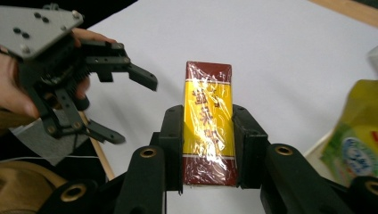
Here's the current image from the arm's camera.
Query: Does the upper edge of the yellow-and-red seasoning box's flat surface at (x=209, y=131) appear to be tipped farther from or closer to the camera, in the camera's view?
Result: farther from the camera
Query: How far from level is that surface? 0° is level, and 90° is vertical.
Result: 12°
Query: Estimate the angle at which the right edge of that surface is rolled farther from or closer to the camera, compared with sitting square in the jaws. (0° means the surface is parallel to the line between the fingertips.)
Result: 2° closer to the camera
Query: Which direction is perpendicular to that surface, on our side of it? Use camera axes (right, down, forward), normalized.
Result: [-0.03, -0.36, -0.93]
